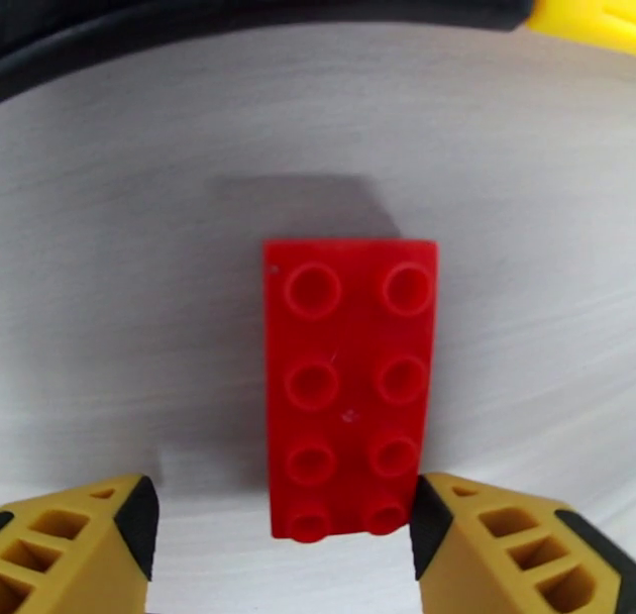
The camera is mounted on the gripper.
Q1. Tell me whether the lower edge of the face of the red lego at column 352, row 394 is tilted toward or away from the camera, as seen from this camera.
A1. away from the camera

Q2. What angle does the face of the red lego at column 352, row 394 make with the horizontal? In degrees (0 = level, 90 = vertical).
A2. 3 degrees

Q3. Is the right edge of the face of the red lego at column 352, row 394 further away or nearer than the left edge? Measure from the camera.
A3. further away

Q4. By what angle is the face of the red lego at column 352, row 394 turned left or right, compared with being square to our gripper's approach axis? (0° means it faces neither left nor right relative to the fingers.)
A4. left by 1 degree

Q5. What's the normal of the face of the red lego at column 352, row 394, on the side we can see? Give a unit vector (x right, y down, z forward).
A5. [0.10, 0.20, -0.97]

